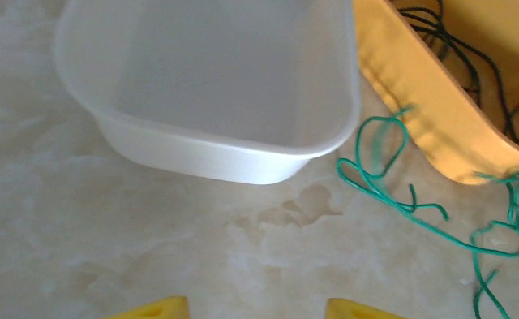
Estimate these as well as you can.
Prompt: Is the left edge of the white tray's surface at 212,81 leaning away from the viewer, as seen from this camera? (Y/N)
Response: N

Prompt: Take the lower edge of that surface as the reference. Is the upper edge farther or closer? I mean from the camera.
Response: farther

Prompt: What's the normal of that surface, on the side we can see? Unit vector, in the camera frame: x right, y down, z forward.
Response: x=0.24, y=-0.47, z=-0.85

